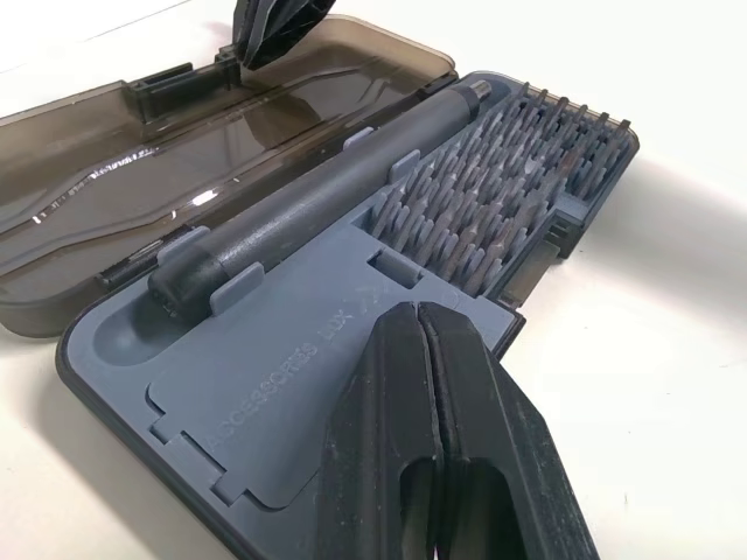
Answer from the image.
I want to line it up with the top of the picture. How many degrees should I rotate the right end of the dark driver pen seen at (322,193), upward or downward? turn it 33° downward
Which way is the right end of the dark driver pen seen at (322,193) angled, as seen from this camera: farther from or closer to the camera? farther from the camera
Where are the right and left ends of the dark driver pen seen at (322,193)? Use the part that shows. (489,84) and (157,301)
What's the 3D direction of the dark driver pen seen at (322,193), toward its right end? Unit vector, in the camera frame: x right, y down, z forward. x=0.60, y=-0.55, z=0.58
